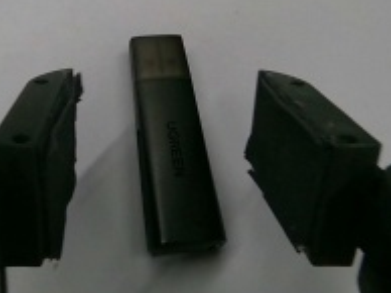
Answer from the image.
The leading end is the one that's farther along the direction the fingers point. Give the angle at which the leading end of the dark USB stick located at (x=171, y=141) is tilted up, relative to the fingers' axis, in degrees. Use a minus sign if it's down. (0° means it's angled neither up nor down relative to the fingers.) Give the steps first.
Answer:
Ends: upper (x=157, y=34); lower (x=186, y=252)
Axis, lower to upper (right, down, forward): (-0.14, -0.90, 0.40)
Fingers: (-0.12, -0.39, 0.91)
Result: 42
